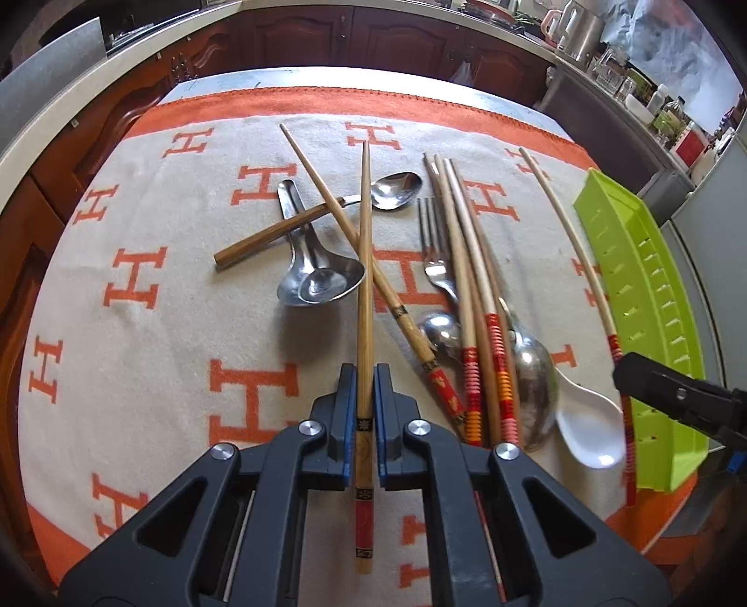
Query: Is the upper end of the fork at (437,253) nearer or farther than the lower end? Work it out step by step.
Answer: Ends: upper (422,197); lower (450,310)
Axis, lower to upper (right, down, forward): x=-0.08, y=-0.89, z=0.46
Result: Farther
